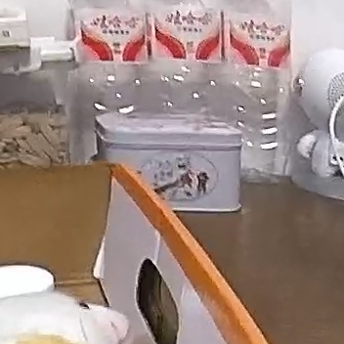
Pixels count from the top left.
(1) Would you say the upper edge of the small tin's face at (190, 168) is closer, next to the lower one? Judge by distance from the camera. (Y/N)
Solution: Y
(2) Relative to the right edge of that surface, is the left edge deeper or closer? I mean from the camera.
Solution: closer
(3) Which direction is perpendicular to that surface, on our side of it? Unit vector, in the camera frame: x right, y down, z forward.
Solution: [0.28, 0.17, -0.94]
